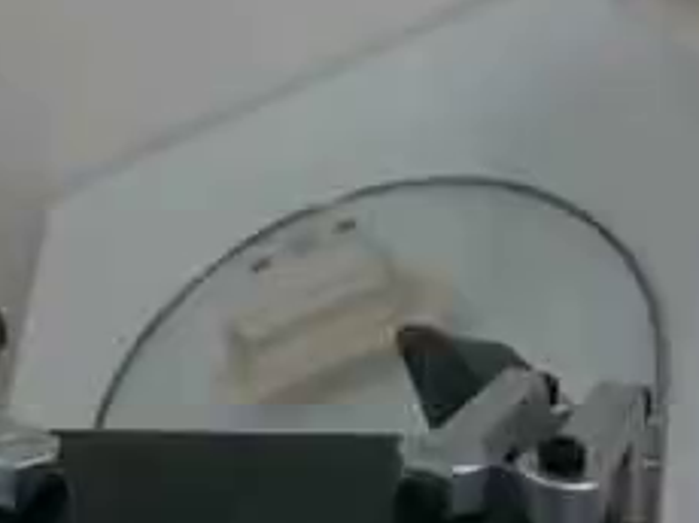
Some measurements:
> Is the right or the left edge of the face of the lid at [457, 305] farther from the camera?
Left
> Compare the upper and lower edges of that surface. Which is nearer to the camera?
Lower
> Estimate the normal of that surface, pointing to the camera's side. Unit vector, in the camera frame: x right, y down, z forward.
[-0.34, -0.72, -0.60]
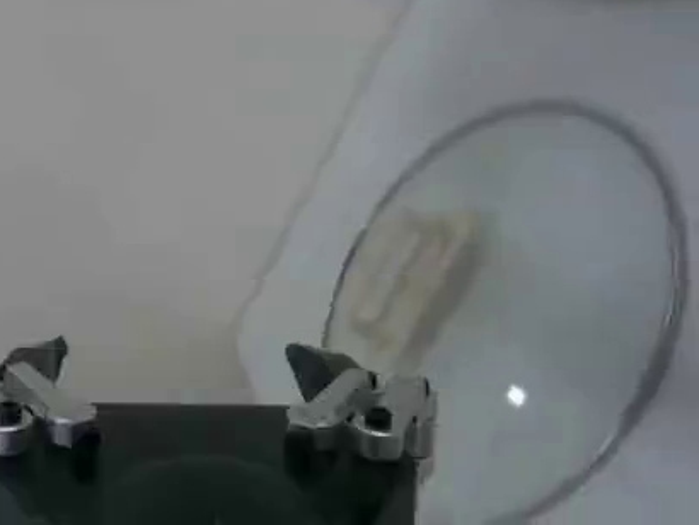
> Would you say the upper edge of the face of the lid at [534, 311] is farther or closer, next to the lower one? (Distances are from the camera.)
Farther
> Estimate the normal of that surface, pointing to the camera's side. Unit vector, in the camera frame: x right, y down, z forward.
[-0.83, -0.27, -0.49]
